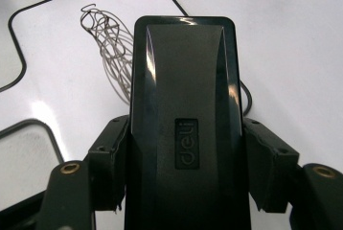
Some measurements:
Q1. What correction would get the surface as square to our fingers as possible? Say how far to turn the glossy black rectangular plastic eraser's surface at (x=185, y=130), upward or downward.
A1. turn it 30 degrees down

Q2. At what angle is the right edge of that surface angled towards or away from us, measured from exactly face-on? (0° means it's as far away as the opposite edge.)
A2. 5 degrees away

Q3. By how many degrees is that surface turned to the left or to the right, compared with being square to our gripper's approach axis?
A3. 2 degrees left

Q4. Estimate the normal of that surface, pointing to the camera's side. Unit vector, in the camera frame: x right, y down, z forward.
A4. [0.02, -0.20, -0.98]

